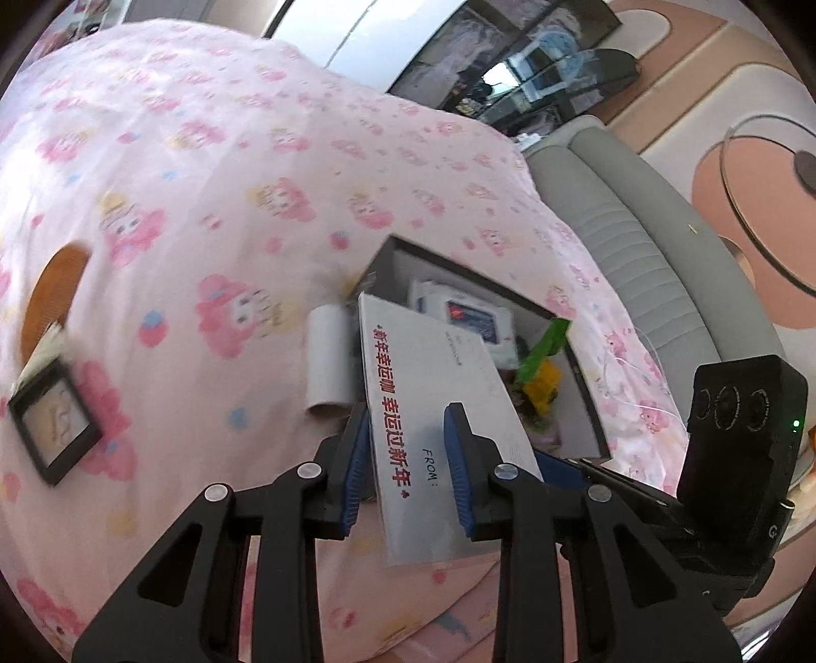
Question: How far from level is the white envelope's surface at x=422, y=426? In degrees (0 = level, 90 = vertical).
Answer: 15 degrees.

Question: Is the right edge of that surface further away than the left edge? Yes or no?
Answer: Yes.

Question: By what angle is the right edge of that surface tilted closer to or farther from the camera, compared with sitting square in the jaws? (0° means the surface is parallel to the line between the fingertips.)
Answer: Farther from the camera by 25 degrees.

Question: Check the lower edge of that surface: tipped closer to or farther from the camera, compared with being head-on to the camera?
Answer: Closer to the camera.

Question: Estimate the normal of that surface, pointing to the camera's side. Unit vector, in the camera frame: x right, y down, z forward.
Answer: (0.44, -0.69, -0.58)

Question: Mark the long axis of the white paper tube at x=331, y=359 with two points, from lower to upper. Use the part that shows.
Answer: x=333, y=416 and x=331, y=303

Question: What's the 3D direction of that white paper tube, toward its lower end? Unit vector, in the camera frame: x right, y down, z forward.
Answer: (0.14, 0.83, -0.54)

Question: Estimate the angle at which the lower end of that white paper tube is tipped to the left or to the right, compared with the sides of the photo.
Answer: To the right by 1 degree.

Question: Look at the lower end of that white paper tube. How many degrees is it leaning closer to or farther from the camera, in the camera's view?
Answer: Closer to the camera by 30 degrees.

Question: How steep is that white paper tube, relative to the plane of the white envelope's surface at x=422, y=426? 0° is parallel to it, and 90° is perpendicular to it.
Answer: 11 degrees.

